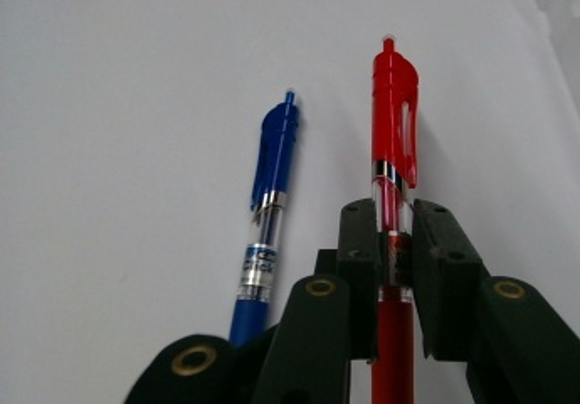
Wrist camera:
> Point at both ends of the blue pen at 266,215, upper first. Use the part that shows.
284,90 and 248,346
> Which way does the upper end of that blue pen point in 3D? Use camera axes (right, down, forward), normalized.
(0.10, -0.91, 0.40)
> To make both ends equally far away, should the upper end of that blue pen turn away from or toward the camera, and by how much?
Turn it toward the camera by 23 deg
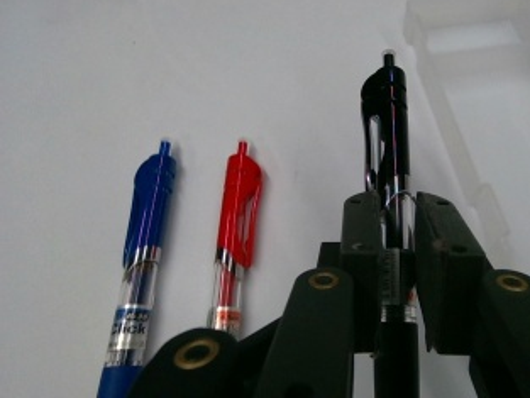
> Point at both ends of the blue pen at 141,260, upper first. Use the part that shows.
161,140 and 118,397
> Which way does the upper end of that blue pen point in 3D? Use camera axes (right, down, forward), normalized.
(0.01, -0.90, 0.44)
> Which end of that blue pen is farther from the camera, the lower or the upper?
Upper
